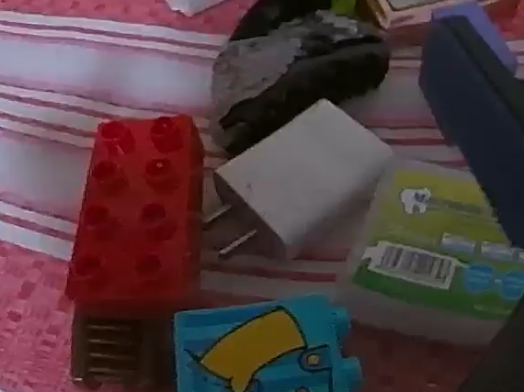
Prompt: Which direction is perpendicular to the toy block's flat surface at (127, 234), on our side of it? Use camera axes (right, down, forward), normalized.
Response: x=-0.02, y=-0.48, z=-0.88

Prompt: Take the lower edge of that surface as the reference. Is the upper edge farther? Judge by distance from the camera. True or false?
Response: true

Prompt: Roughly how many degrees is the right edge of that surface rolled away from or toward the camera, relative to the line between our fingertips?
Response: 7° toward the camera

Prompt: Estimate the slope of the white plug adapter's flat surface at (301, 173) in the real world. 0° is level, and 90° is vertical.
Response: 2°

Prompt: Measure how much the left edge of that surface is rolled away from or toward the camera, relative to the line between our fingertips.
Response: 7° away from the camera

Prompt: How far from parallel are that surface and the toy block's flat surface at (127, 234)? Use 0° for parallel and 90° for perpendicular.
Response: 0°

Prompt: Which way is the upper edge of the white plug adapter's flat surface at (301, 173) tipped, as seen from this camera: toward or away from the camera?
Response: away from the camera

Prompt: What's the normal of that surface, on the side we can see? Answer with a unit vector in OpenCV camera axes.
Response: x=-0.01, y=-0.48, z=-0.88

